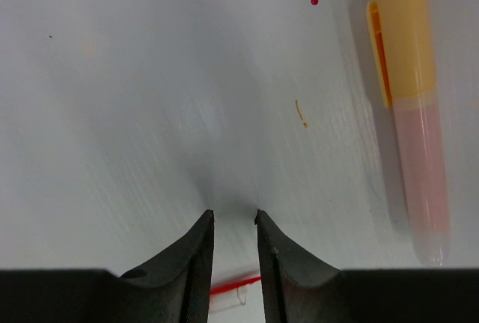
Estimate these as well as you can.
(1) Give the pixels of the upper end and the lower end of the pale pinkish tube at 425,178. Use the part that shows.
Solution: 415,94 and 434,263
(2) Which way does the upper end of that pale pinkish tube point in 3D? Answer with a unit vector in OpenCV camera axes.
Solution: [-0.36, -0.86, -0.36]
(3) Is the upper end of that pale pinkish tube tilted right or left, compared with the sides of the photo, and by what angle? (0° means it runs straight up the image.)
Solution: 7° left
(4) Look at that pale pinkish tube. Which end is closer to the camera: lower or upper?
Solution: the upper end
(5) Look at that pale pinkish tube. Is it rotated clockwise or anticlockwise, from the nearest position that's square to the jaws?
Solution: anticlockwise
